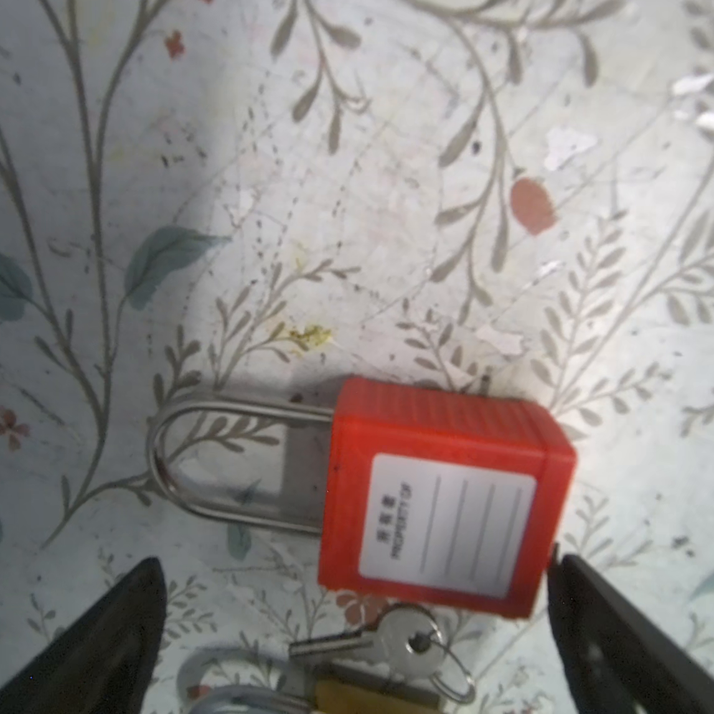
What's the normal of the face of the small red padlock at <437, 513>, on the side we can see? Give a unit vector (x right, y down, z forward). x=-0.07, y=0.31, z=-0.95
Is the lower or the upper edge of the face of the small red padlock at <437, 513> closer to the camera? The upper edge
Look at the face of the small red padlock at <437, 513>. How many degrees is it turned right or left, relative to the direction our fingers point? Left by 5 degrees
